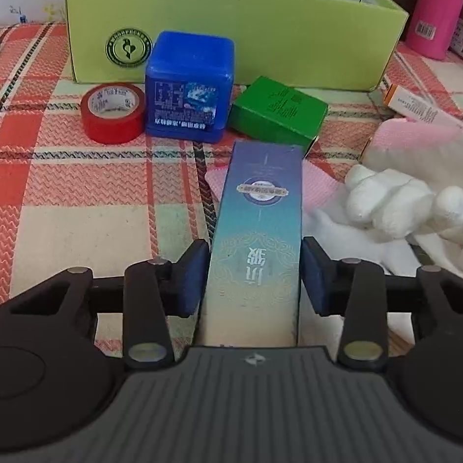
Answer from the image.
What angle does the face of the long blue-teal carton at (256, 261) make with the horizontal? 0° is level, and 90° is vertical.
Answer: 9 degrees
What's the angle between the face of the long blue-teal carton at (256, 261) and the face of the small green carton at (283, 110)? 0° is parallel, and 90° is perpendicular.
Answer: 12 degrees
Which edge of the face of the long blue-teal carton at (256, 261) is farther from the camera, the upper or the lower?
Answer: upper
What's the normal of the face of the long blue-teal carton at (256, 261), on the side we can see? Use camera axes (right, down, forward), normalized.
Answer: [-0.01, -0.58, -0.81]
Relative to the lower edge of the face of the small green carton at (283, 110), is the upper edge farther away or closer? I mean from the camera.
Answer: farther away
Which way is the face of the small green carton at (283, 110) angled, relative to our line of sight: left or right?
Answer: right
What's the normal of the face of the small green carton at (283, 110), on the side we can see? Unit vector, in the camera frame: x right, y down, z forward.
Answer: [0.19, -0.59, -0.78]
